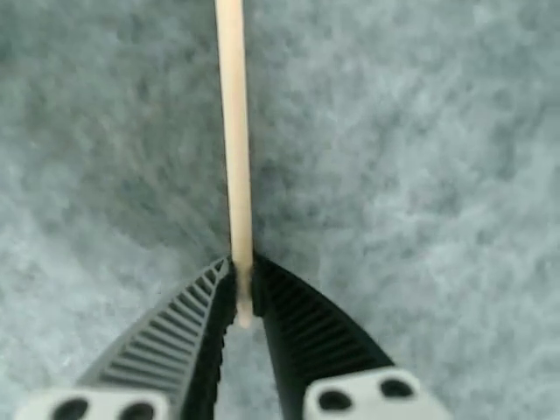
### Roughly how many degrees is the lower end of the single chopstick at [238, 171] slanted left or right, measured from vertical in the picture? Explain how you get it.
Ends: lower [247, 327]; upper [228, 0]
Result: right by 3°

